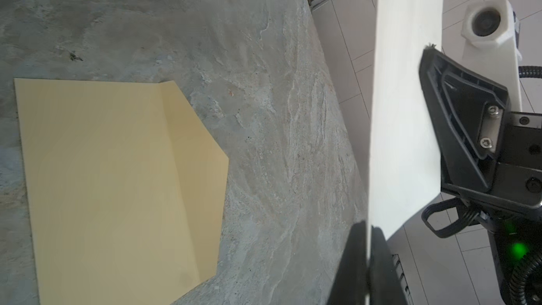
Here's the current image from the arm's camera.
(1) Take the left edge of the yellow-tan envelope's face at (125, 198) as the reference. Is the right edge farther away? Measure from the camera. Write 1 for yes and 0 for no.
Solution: 1
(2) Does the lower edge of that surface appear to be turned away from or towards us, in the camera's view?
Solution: towards us
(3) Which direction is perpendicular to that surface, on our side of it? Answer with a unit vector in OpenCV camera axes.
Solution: [0.68, -0.26, -0.69]
